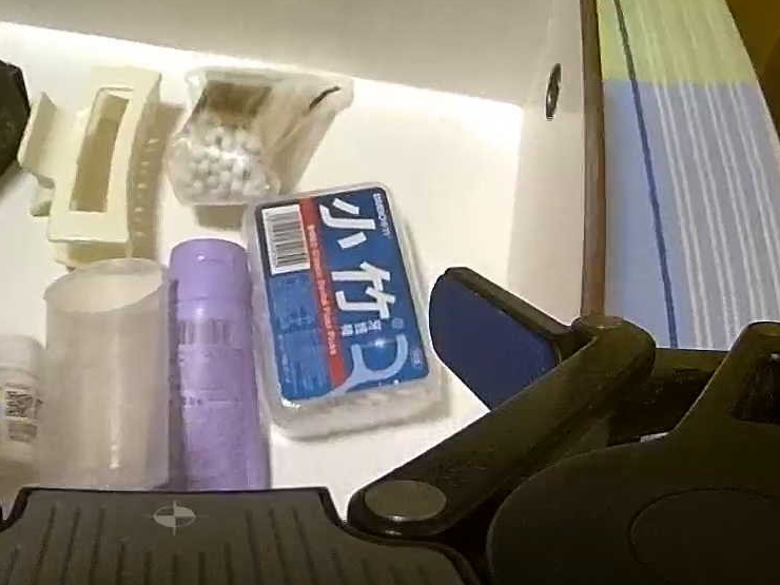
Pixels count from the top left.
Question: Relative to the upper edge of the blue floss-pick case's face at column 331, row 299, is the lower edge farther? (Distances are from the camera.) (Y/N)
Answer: N

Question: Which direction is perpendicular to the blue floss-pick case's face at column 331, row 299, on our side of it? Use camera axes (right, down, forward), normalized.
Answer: x=0.08, y=-0.44, z=-0.90

